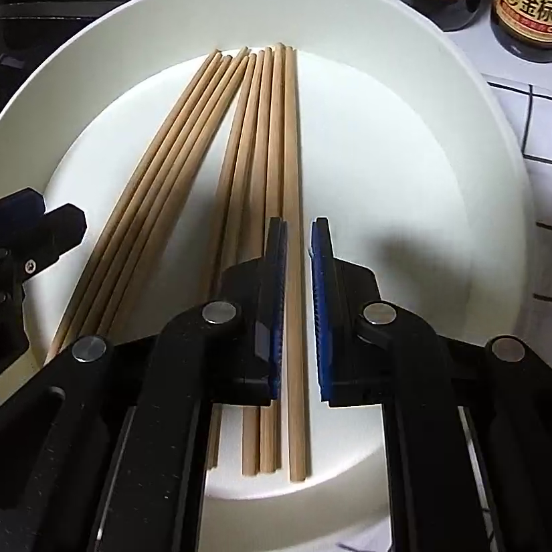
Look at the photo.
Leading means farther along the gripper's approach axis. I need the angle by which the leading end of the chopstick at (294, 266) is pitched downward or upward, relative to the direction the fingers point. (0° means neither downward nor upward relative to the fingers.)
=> Upward by 45 deg
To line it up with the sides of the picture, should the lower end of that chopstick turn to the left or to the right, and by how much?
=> Turn it to the left by 1 deg
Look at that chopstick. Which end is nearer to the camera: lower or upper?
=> The lower end
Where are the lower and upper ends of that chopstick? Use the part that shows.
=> (299, 482) and (290, 46)
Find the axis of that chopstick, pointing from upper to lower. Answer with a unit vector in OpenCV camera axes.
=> x=0.00, y=0.98, z=-0.20
